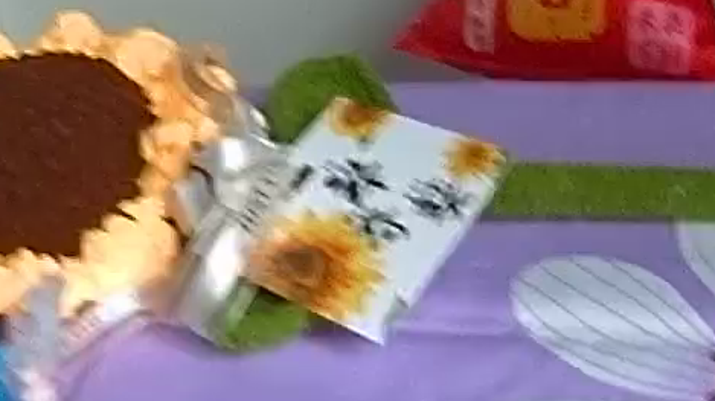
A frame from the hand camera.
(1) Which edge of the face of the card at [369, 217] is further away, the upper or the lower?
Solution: the upper edge
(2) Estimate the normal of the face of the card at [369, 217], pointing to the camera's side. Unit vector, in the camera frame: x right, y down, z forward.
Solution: [-0.11, -0.69, -0.72]
